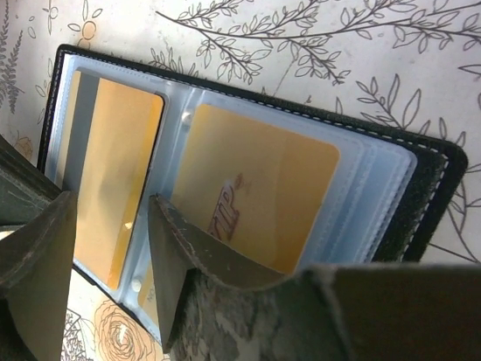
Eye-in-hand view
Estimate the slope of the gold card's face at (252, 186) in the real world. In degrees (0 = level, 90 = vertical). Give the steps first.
Normal (right, down, forward): x=-0.41, y=0.02, z=-0.91
Up: x=-0.40, y=0.05, z=-0.91
Result: 1 degree
